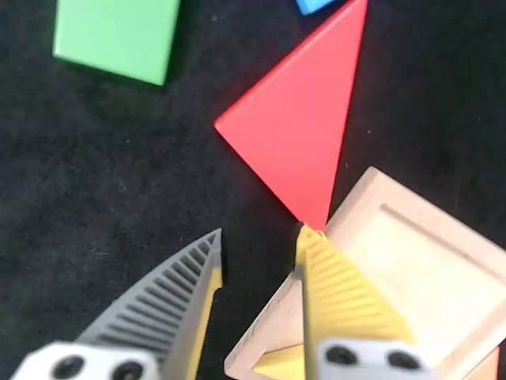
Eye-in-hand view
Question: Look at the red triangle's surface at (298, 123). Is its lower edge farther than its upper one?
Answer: yep

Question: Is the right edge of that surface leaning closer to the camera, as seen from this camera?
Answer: nope

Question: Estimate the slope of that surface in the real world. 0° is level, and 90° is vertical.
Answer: 1°

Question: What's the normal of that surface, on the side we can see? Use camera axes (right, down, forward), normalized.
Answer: [0.14, 0.31, -0.94]

